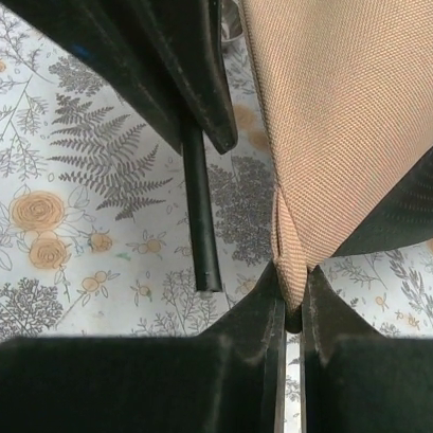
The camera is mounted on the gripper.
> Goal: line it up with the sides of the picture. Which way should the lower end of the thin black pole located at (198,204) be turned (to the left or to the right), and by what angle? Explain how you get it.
Ends: lower (207,293); upper (190,114)
Result: turn it left by 6°
